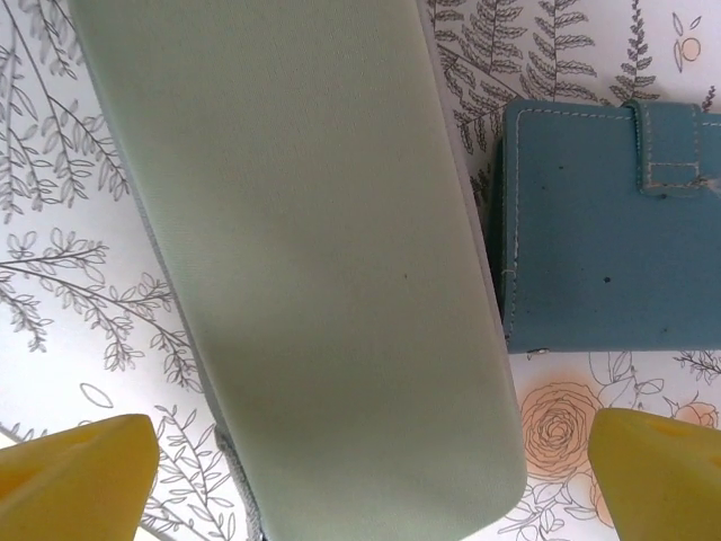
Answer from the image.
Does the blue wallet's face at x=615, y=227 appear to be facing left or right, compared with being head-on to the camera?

Right.

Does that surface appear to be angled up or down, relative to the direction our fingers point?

Up.

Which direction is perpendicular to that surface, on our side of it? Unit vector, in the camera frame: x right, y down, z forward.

x=0.12, y=0.09, z=-0.99

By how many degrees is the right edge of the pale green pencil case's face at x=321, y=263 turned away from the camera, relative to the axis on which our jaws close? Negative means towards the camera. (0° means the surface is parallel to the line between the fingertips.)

8

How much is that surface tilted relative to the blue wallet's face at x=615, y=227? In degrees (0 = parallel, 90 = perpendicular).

2 degrees.

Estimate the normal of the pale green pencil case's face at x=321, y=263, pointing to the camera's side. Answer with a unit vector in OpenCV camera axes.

x=0.12, y=0.13, z=-0.98

